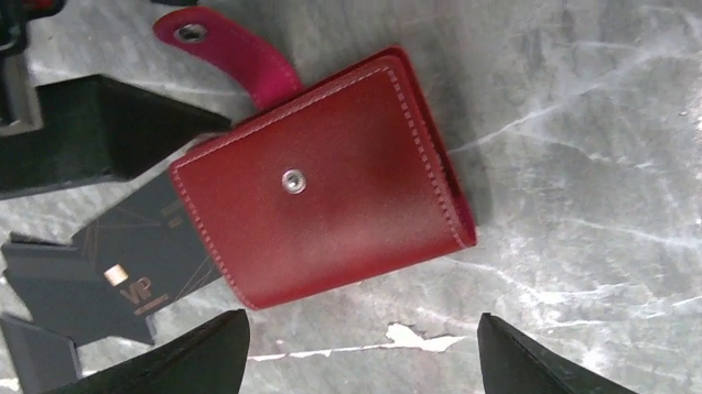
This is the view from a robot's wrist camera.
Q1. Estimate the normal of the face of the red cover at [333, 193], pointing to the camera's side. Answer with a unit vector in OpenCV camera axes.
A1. [-0.29, 0.34, -0.89]

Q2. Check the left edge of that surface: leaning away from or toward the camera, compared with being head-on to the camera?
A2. Away

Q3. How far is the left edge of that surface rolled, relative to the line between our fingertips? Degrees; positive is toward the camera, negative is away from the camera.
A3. -13

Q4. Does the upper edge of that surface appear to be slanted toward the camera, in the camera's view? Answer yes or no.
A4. Yes

